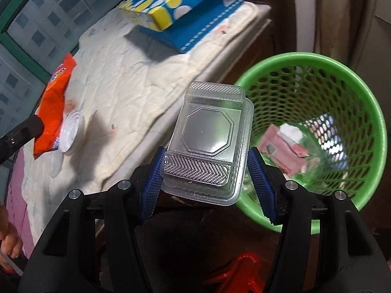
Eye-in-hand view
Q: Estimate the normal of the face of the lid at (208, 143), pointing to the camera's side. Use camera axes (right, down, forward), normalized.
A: (-0.14, -0.35, -0.92)
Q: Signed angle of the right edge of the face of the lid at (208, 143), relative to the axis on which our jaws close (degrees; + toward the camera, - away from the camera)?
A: 5
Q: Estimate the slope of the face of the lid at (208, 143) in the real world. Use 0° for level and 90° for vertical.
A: 17 deg
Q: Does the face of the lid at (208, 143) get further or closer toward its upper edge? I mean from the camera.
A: further
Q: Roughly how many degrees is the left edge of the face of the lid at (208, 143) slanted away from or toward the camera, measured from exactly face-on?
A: away from the camera by 5 deg
